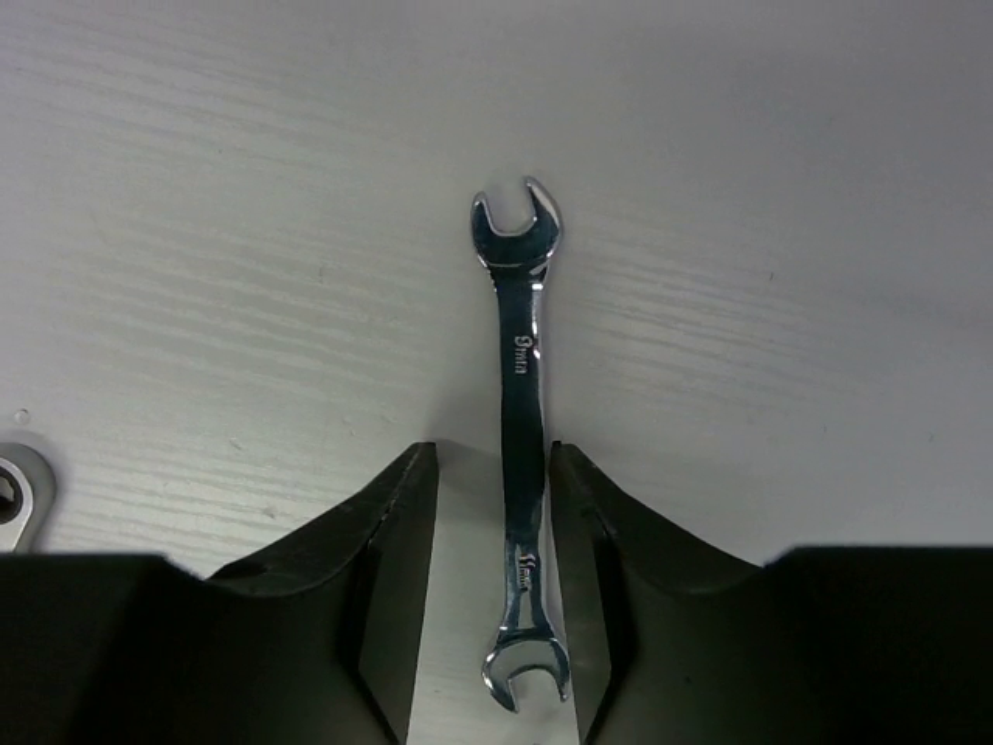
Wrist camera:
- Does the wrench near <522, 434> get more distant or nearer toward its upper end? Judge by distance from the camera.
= Nearer.
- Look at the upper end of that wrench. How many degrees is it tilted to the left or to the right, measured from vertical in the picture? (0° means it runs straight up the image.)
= 2° left.
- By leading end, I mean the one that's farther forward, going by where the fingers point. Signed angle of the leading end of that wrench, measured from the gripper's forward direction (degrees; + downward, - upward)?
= -54
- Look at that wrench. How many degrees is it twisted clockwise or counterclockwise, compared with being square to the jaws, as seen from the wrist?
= 2° CCW.
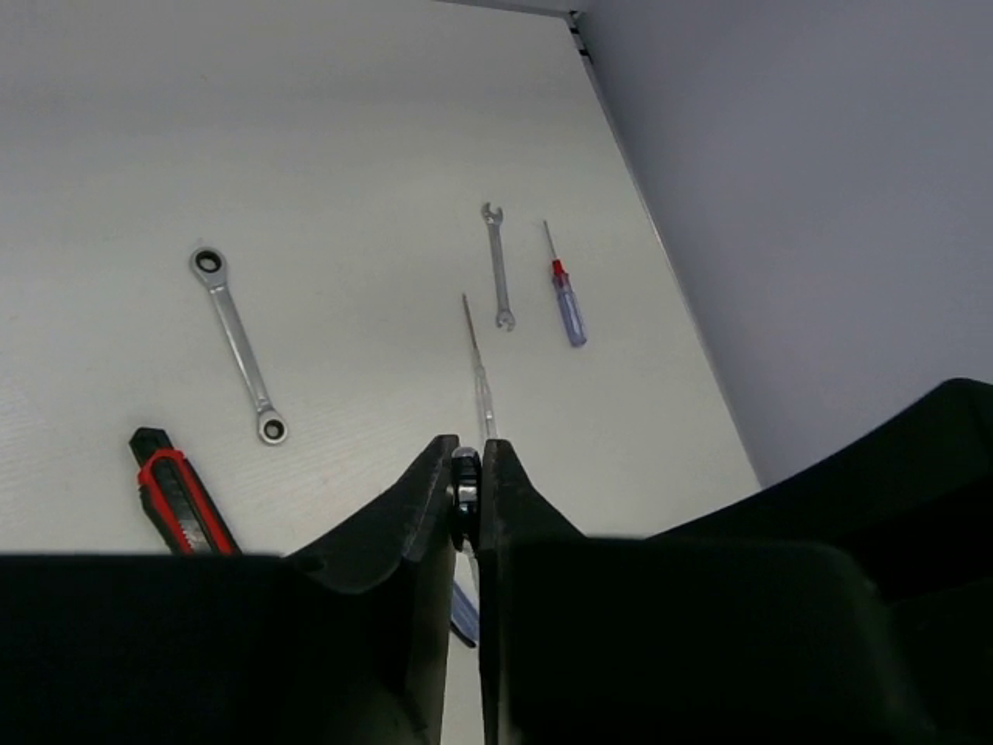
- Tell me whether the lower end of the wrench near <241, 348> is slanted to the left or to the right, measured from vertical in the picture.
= Right.
